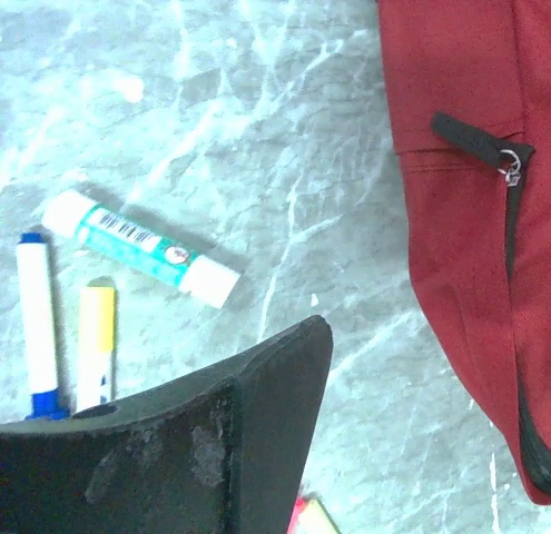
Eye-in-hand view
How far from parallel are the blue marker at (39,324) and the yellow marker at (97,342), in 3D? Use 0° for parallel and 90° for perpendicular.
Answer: 5°
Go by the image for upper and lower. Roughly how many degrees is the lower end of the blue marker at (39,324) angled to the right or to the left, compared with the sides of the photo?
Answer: to the right by 5°
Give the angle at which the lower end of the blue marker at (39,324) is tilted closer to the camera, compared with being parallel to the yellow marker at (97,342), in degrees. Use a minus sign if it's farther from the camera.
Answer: -4
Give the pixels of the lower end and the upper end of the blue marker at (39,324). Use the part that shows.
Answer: (47,418) and (31,231)
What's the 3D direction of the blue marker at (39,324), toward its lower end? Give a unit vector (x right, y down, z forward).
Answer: [0.07, 1.00, -0.01]
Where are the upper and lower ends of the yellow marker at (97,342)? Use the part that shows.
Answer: (97,277) and (97,410)
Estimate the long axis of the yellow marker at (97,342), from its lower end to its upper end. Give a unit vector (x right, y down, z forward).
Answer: [-0.02, -1.00, 0.09]
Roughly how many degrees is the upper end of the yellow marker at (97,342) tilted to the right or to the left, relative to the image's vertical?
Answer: 0°
